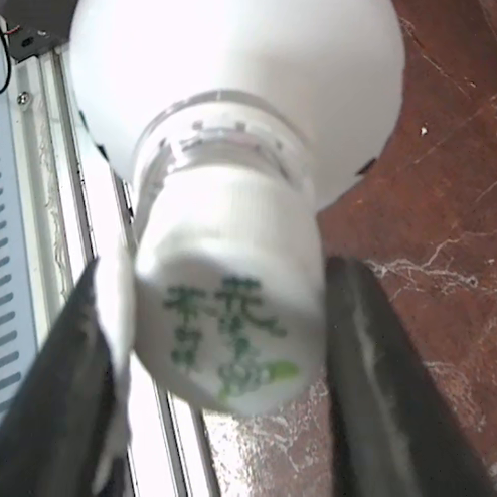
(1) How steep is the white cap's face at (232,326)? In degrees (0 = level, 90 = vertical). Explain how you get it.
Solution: Normal (right, down, forward): [-0.08, 0.50, -0.86]
Up: [-0.30, -0.14, -0.94]
Result: 40 deg
